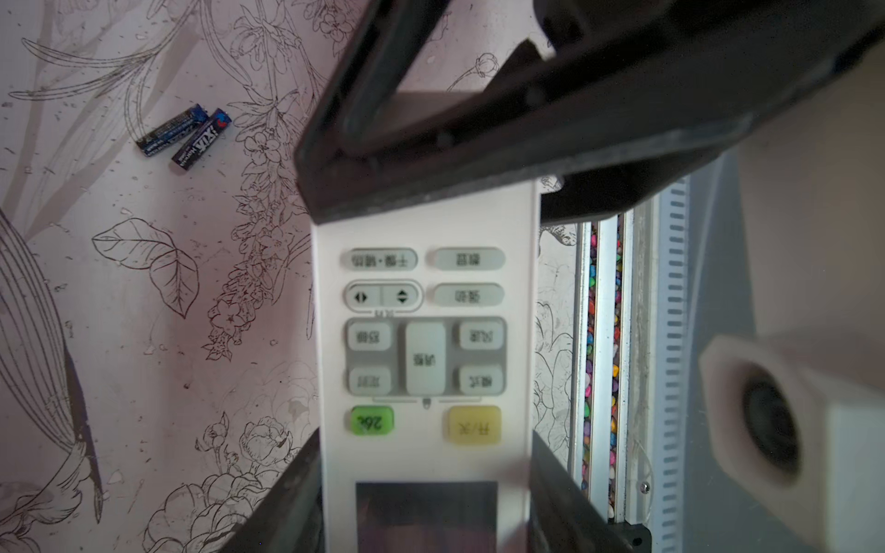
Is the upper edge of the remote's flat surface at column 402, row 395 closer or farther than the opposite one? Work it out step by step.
Normal (right, down, forward): x=0.09, y=0.13, z=-0.99
Result: closer

